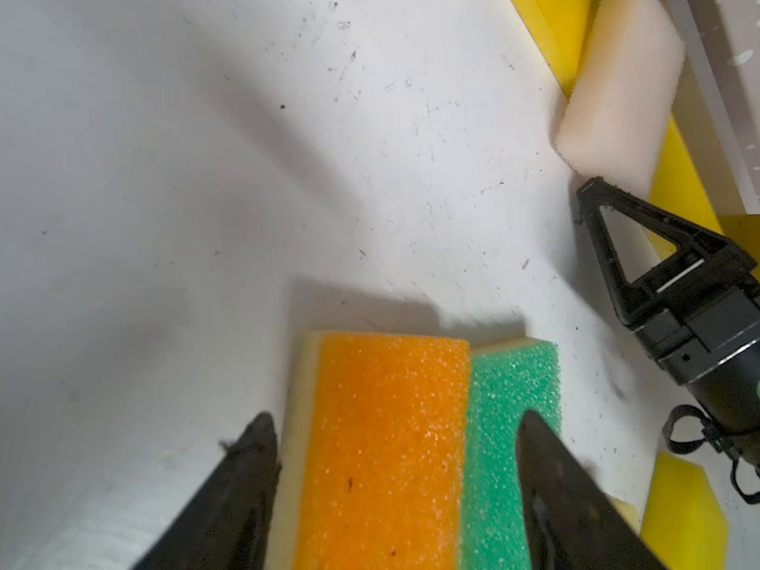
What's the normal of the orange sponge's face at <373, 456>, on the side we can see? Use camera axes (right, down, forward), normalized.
[0.62, 0.10, -0.78]
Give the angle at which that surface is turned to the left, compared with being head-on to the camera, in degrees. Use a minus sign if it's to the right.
-41
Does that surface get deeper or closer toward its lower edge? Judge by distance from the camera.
Deeper
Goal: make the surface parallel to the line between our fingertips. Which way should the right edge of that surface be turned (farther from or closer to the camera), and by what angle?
Turn it 39 degrees closer to the camera
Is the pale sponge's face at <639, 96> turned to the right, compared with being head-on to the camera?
Yes
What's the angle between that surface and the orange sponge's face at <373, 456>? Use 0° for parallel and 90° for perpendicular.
10 degrees
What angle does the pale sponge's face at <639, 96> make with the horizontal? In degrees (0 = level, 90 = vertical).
10 degrees
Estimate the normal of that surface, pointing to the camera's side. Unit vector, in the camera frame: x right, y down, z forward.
[0.48, 0.16, -0.86]
